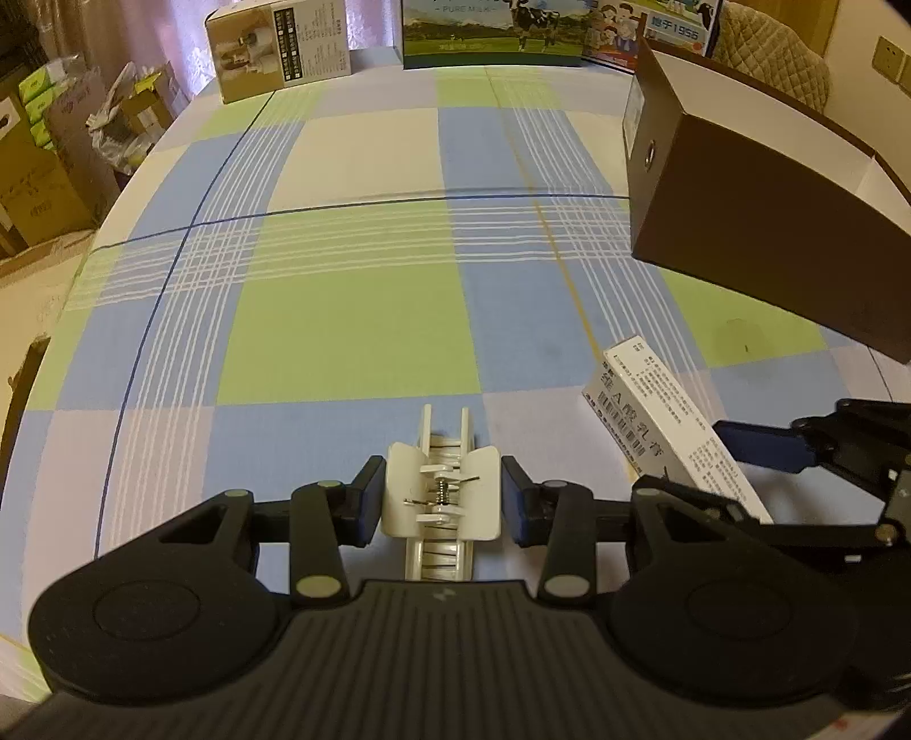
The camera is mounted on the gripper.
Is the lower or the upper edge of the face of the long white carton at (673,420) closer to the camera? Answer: The lower edge.
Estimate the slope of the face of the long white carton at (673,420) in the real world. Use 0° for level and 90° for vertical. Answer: 4°.
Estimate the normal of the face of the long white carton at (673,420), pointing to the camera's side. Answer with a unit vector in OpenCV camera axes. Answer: x=-0.04, y=-0.52, z=-0.85
